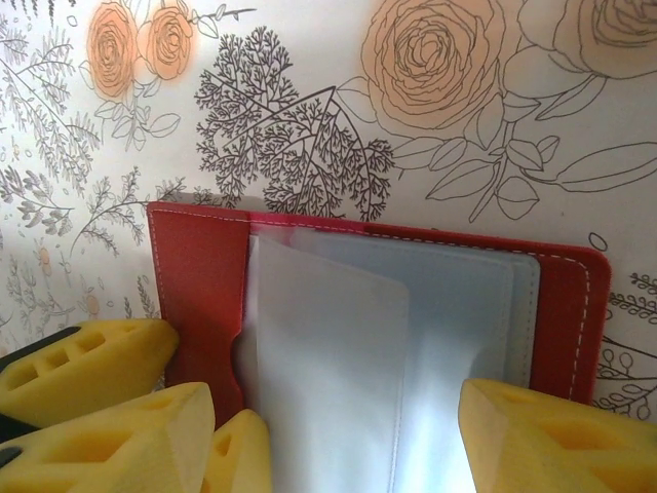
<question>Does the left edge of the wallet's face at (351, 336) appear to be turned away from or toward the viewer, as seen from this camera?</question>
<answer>Away from the viewer</answer>
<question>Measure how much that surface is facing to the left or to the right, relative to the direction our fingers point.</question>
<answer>To the left by 36°</answer>
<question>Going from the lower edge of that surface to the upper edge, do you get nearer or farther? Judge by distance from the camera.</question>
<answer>Nearer</answer>
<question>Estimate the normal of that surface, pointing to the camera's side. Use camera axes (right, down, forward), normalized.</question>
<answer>[-0.58, 0.15, -0.80]</answer>
